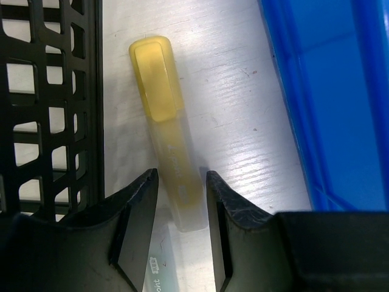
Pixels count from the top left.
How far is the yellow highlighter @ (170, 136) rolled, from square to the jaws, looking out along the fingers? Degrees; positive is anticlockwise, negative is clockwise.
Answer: 14
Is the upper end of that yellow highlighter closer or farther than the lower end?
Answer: Closer.
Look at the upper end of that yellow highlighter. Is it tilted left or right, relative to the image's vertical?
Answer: Left.
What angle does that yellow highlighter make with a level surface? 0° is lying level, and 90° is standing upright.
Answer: 4°.
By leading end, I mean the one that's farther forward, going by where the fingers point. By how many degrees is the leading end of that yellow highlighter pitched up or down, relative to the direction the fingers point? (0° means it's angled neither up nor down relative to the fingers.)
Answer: Up by 57°.
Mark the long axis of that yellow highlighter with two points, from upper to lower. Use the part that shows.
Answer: (147, 37) and (193, 231)
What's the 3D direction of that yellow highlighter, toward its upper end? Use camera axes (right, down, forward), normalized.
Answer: [-0.20, -0.94, -0.29]
